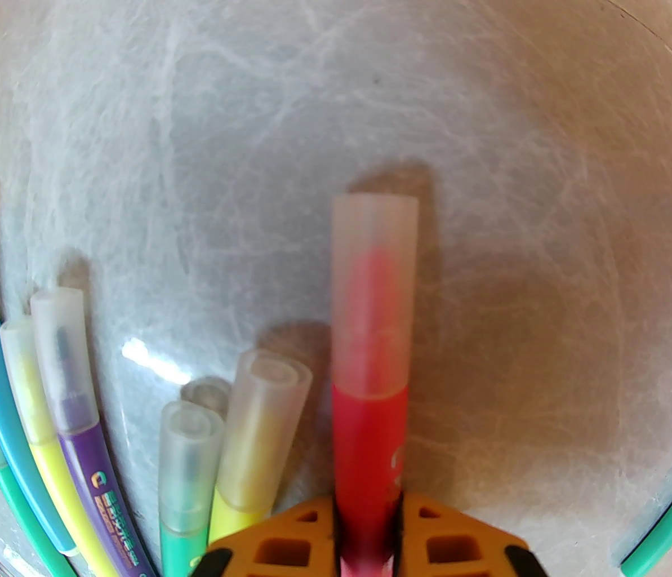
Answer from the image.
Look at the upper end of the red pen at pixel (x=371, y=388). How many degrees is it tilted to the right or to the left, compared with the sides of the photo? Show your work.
Ends: upper (x=375, y=193); lower (x=364, y=576)
Result: 2 degrees to the right
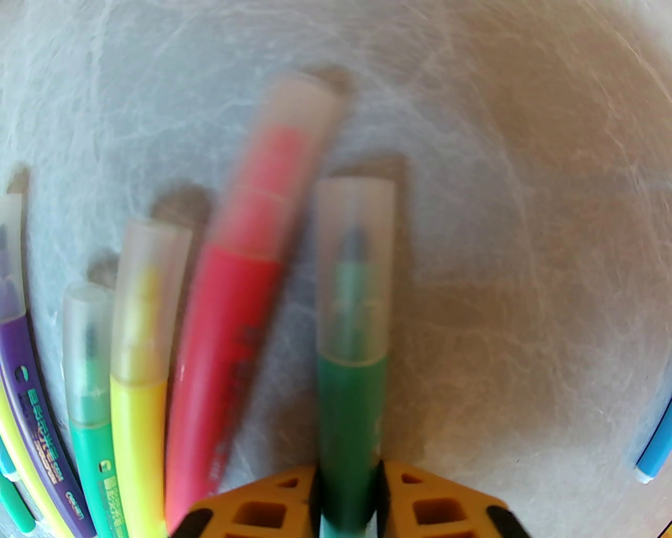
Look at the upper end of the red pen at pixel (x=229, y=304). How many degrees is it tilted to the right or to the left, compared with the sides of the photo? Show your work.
Ends: upper (x=311, y=77); lower (x=184, y=536)
Result: 15 degrees to the right
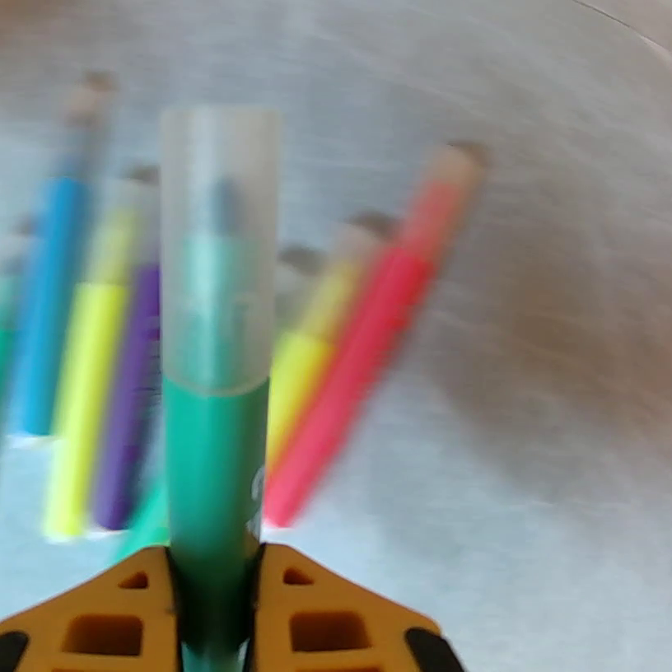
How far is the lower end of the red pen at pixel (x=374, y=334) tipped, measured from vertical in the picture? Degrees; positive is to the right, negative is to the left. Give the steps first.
Ends: lower (x=264, y=521); upper (x=465, y=140)
Result: -28
